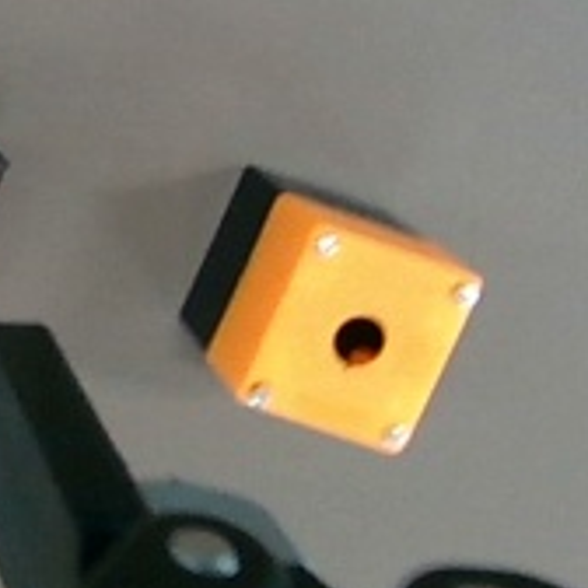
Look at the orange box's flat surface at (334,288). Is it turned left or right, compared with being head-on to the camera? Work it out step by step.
Normal (right, down, forward): [0.40, 0.41, -0.82]
Result: right

